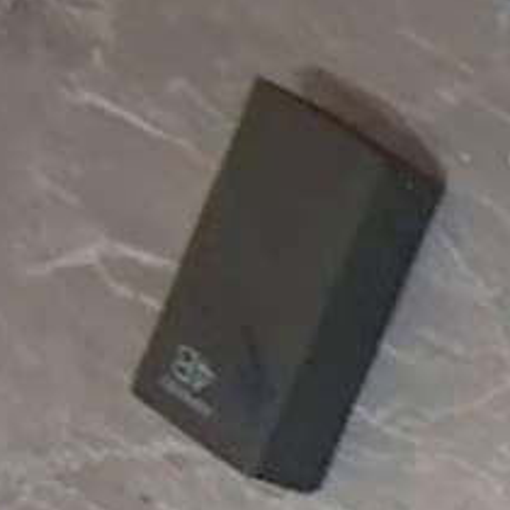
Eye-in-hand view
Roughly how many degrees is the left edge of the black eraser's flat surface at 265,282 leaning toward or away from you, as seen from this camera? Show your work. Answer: Normal (right, down, forward): (-0.74, -0.26, -0.62)
Result: 50° away.
